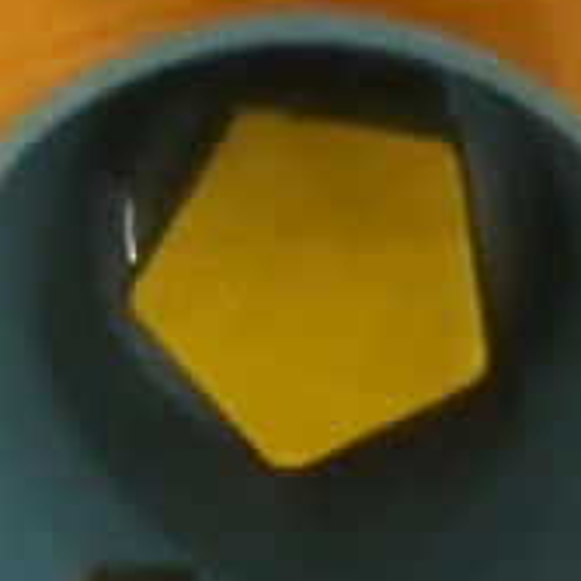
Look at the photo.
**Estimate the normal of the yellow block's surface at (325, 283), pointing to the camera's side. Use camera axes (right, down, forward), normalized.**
[-0.03, 0.24, -0.97]

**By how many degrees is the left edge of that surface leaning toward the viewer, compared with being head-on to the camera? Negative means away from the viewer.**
-1

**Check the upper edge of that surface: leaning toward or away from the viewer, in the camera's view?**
toward the viewer

